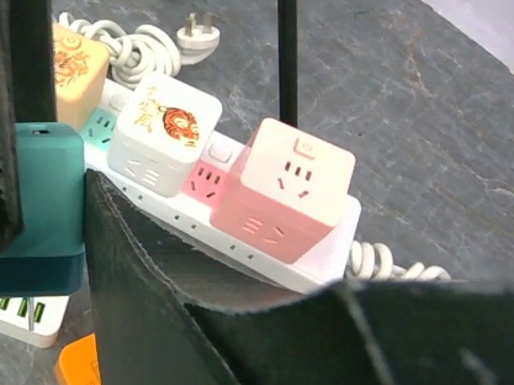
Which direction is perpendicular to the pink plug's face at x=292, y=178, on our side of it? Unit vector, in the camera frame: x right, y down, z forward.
[0.35, -0.47, -0.81]
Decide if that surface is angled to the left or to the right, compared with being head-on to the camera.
right
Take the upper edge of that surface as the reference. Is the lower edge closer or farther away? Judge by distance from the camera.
closer
